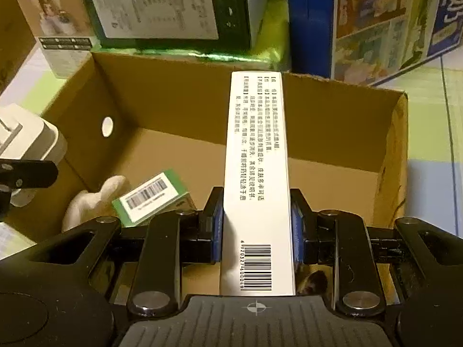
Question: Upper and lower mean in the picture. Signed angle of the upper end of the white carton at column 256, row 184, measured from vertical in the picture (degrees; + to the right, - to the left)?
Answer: 0

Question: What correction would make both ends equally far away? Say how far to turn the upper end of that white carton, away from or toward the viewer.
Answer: turn it toward the viewer by 34 degrees

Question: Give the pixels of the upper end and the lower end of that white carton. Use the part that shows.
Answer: column 256, row 71 and column 256, row 296

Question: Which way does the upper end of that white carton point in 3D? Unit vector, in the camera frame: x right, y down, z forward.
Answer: (0.04, -0.85, 0.53)

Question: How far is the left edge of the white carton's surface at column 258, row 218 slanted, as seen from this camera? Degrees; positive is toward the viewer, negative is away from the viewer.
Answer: 0

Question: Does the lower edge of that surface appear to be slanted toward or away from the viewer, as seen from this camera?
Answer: toward

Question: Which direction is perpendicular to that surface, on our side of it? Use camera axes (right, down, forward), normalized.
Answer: (-0.07, -0.52, -0.85)

